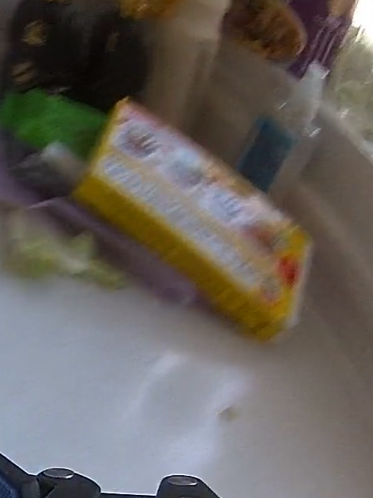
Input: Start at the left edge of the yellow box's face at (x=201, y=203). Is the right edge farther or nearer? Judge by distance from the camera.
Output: farther
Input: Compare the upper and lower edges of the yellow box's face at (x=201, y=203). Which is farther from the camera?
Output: upper
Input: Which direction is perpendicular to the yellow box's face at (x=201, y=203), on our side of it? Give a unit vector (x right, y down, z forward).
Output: x=0.57, y=-0.39, z=-0.72
